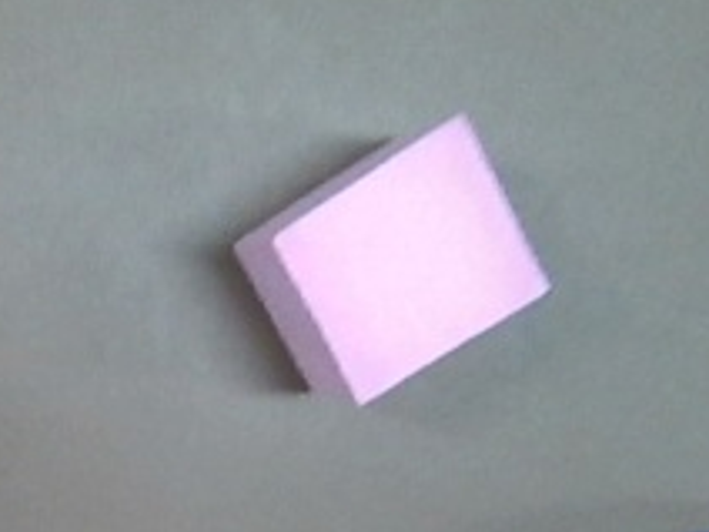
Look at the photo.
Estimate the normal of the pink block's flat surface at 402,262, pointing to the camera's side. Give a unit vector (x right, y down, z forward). (0.23, 0.00, -0.97)
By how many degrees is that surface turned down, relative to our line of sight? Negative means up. 0
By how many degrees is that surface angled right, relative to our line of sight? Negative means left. 15
